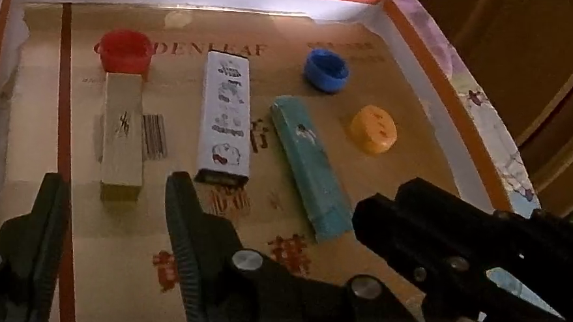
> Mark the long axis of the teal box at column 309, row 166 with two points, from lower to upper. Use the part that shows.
column 336, row 238 and column 279, row 96
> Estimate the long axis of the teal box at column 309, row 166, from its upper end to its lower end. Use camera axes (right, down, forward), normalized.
[0.36, 0.88, -0.32]
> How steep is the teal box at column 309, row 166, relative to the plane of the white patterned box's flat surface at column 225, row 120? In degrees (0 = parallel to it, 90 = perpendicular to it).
0°
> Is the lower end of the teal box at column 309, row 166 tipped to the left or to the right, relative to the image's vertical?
Right
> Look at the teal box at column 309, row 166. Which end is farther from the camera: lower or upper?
Upper
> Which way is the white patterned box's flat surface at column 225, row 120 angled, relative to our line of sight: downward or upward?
Up
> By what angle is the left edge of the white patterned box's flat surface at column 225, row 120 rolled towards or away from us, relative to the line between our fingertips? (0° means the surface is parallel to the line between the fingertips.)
Towards by 6°
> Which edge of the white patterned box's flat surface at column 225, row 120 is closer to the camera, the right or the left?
Left
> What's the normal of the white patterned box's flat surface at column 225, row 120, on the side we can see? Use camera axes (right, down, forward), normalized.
[0.44, -0.45, -0.77]
